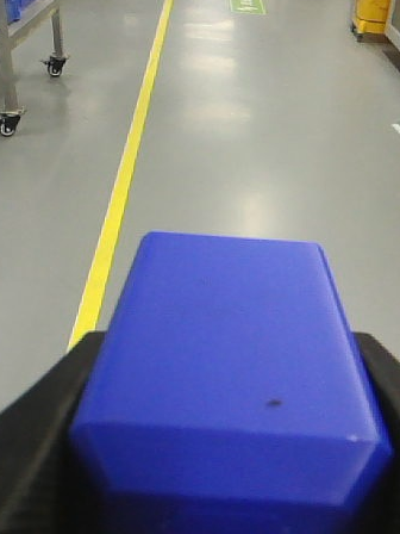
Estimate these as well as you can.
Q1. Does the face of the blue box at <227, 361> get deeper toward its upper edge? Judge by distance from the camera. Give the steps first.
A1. Normal (right, down, forward): x=0.04, y=-0.88, z=-0.47
Result: Yes.

